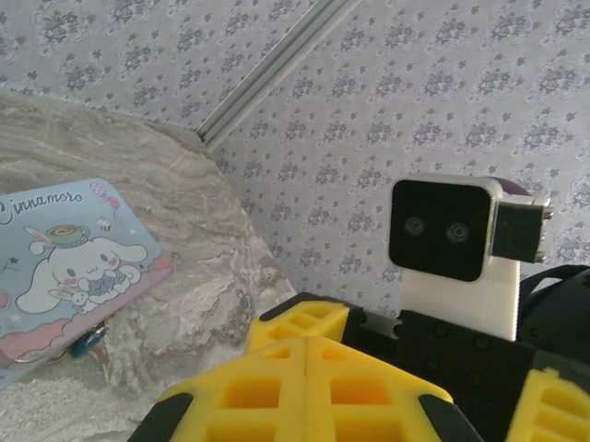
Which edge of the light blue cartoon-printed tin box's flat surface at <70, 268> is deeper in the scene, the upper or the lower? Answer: Upper.
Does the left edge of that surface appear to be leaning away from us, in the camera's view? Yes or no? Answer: No.
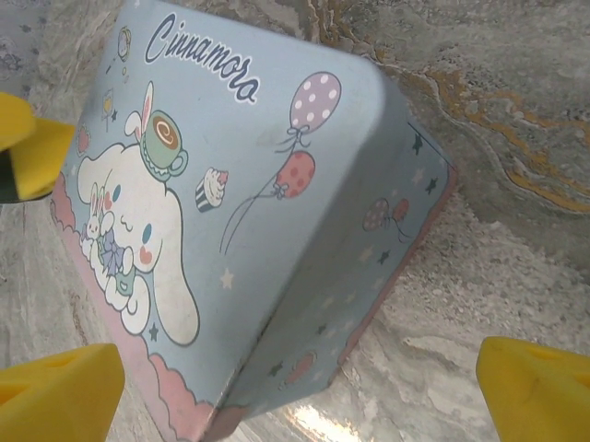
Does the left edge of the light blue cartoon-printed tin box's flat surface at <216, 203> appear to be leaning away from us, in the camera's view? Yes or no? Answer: Yes.
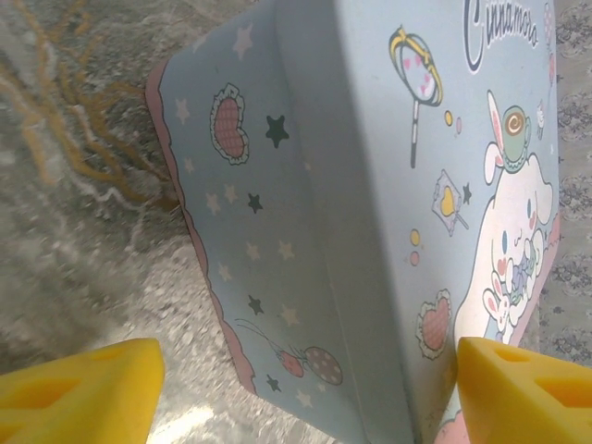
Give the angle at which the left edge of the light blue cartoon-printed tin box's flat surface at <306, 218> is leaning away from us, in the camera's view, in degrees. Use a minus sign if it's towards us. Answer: 45
